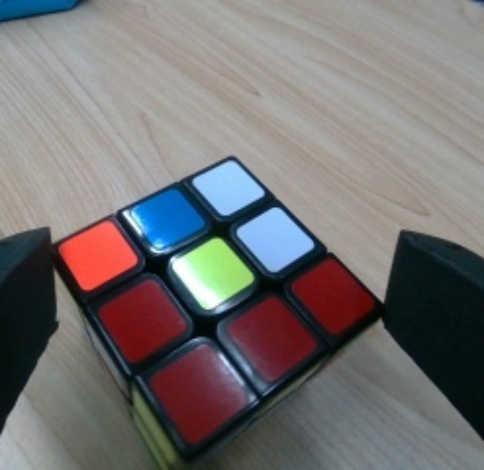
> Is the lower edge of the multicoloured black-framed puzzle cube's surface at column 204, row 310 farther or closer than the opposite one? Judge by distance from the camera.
Closer
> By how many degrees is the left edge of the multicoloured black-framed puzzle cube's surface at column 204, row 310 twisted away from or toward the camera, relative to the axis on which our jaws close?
2° toward
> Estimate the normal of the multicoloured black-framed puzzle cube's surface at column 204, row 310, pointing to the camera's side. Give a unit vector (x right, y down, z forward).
(0.17, -0.51, -0.84)
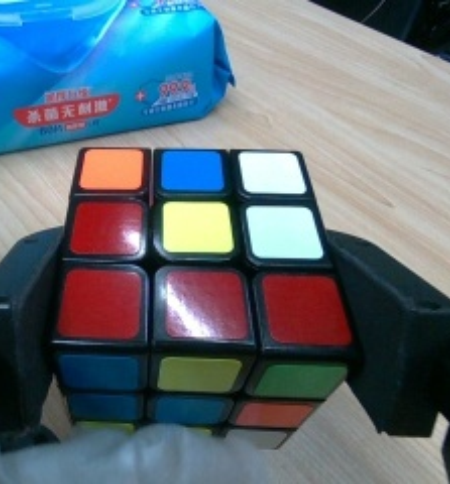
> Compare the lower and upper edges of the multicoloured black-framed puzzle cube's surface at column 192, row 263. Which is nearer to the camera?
Lower
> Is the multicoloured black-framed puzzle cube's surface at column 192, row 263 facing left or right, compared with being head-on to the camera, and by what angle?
7° right
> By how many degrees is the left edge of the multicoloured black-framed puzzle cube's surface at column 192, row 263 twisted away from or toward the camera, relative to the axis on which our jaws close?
0°
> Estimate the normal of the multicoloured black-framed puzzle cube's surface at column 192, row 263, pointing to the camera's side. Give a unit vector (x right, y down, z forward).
(0.15, -0.59, -0.79)
